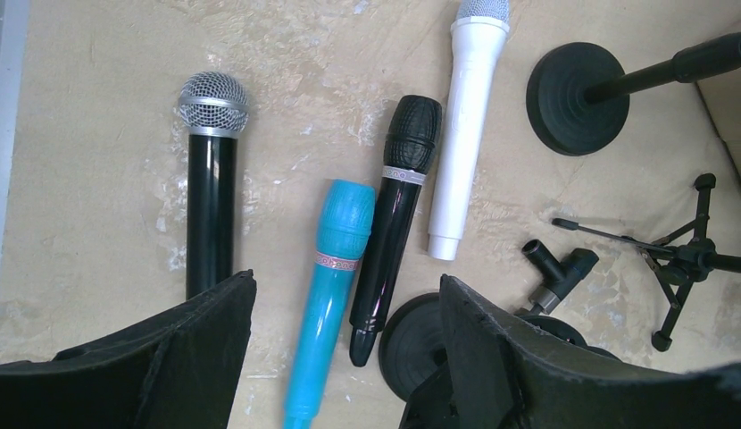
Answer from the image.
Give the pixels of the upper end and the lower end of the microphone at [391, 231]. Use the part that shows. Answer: [425, 97] and [355, 366]
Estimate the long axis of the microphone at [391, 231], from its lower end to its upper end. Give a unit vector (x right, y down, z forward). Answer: (0.25, -0.97, -0.08)
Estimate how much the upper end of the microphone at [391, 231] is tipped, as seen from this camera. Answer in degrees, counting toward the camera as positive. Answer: 7
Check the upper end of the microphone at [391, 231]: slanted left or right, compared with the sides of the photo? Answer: Right.
